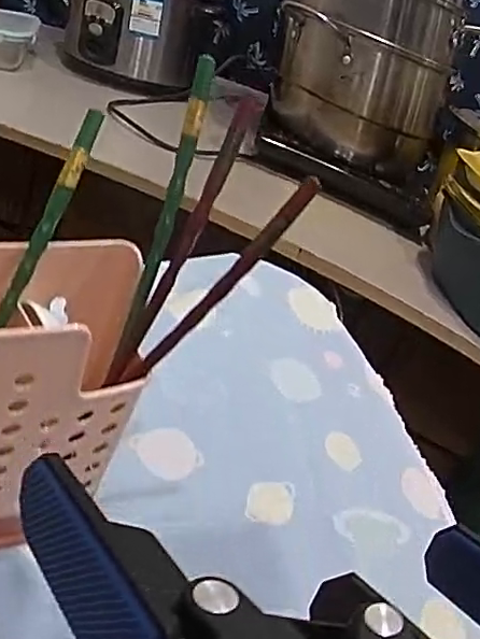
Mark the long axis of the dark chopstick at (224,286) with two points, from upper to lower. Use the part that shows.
(315,179) and (124,386)
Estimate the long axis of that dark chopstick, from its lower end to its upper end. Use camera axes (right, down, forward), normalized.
(0.72, -0.67, -0.19)
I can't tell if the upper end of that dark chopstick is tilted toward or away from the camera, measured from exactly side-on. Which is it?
toward the camera
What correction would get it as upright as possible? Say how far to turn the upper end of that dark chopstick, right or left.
turn it left by 22°
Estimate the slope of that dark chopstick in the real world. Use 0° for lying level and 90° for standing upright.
61°
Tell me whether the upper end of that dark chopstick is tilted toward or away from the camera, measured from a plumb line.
away from the camera
